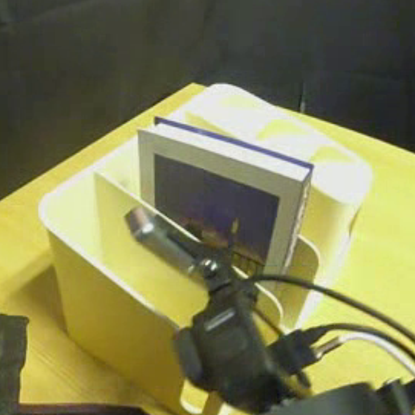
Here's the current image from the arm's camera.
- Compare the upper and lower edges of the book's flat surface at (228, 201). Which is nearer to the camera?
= upper
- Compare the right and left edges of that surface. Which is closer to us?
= right
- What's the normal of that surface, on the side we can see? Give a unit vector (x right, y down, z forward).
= x=-0.47, y=0.56, z=-0.69
